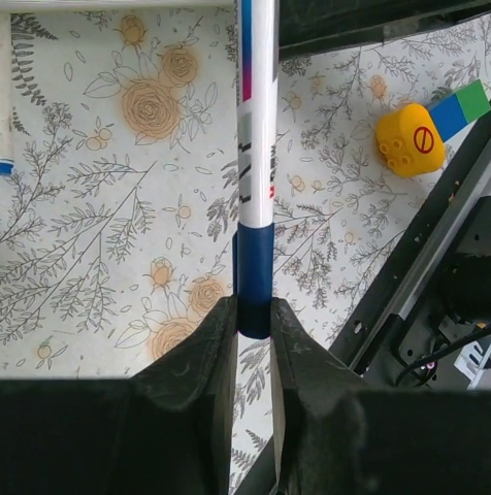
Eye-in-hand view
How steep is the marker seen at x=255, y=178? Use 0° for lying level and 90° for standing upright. 24 degrees.
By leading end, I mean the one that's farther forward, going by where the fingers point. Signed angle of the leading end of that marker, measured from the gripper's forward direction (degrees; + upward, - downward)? 65
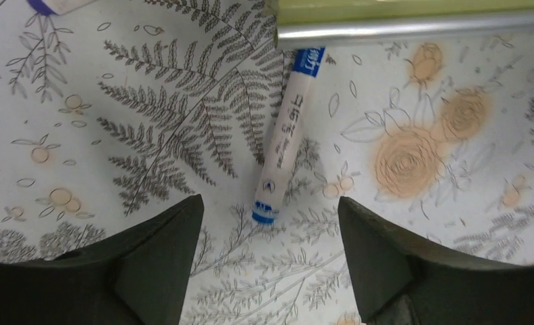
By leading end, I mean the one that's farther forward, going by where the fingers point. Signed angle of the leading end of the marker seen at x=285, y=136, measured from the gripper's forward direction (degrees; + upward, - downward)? 55
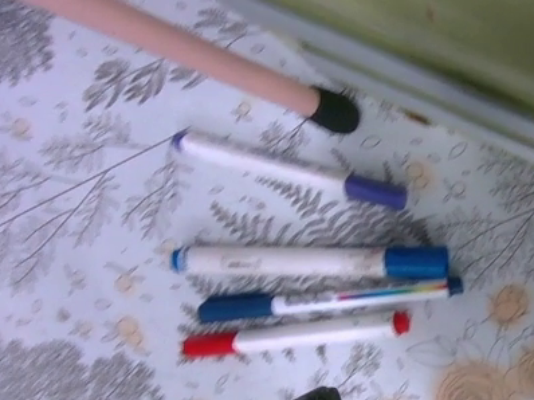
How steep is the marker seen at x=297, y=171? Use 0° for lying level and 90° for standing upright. 1 degree.
